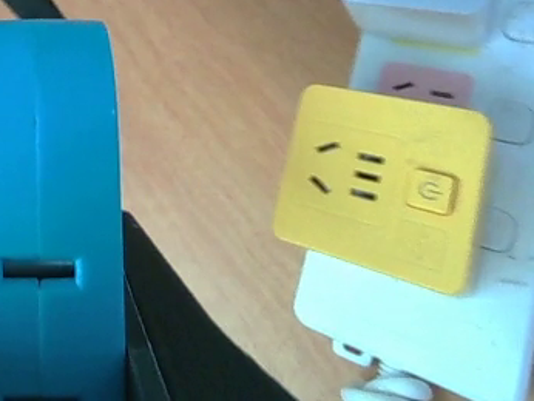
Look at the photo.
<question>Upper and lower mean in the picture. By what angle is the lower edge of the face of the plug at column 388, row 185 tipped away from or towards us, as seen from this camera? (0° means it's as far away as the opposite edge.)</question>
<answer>7 degrees towards.</answer>
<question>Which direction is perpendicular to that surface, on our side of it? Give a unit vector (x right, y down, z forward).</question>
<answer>(-0.28, -0.09, -0.95)</answer>
